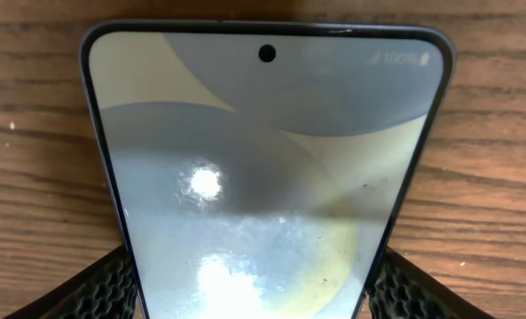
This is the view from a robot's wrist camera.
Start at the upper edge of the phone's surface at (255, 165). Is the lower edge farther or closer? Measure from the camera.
farther
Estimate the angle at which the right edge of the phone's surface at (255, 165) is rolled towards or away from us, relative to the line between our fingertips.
towards by 1°
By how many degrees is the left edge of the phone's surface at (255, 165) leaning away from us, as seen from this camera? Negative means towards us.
-1
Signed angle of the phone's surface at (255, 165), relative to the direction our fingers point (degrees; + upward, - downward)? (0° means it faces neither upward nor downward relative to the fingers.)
-2
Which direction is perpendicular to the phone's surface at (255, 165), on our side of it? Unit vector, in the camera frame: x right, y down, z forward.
(0.04, 0.47, -0.88)
